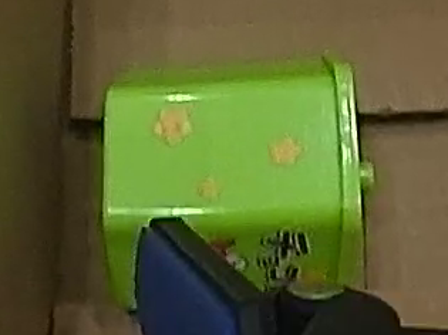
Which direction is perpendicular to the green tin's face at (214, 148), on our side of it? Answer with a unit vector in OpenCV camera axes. [0.02, -0.23, -0.97]
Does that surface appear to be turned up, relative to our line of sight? yep
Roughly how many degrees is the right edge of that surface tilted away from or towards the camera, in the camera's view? 1 degree away
